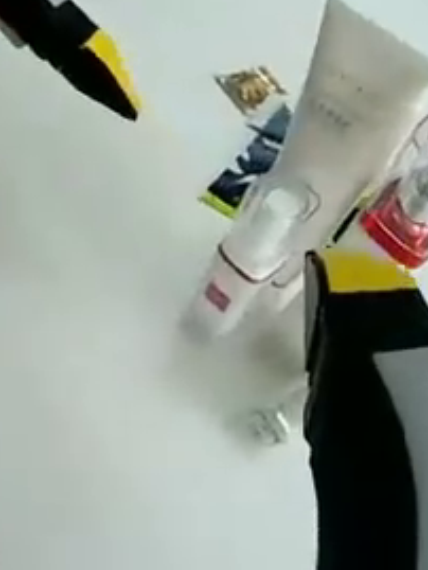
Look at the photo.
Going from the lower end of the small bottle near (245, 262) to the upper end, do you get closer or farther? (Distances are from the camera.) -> closer
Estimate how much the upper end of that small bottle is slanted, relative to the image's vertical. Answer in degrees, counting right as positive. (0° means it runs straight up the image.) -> 32
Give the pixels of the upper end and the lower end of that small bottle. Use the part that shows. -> (288, 189) and (199, 331)
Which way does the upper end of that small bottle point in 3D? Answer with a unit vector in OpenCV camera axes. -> (0.31, -0.54, -0.78)
